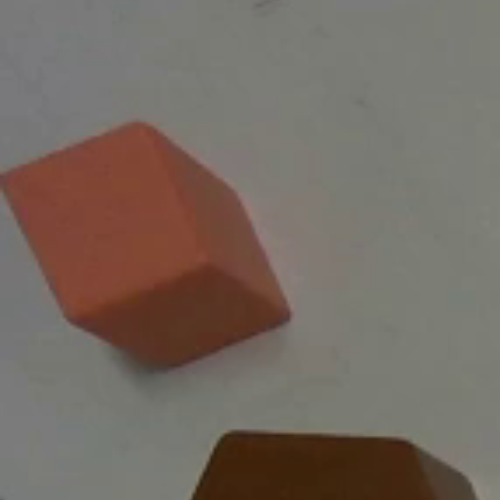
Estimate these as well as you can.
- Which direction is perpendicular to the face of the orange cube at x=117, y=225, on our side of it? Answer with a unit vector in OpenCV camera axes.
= [-0.43, -0.32, -0.84]
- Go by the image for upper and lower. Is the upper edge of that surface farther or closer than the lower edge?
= farther
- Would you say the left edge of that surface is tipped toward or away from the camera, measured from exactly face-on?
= away
